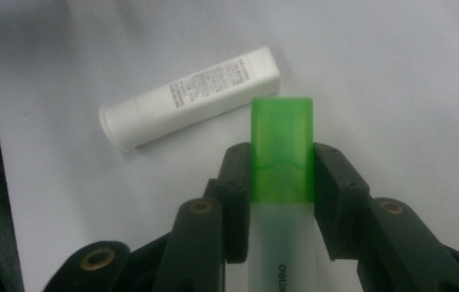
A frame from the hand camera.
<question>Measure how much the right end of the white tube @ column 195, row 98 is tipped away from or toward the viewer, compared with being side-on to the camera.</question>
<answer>toward by 8 deg</answer>
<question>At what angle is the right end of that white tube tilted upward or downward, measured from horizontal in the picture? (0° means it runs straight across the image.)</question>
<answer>up by 22 deg</answer>
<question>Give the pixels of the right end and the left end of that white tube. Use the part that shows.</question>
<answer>column 276, row 65 and column 107, row 134</answer>
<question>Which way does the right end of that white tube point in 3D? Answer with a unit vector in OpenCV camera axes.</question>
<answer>x=0.92, y=-0.38, z=-0.08</answer>
